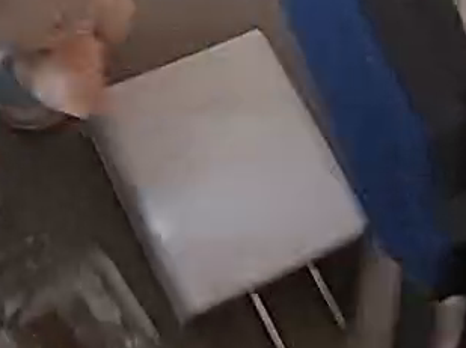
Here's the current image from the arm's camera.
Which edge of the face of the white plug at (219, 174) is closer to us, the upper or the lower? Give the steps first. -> Normal (right, down, forward): (0.19, -0.31, -0.93)
Result: The lower edge.
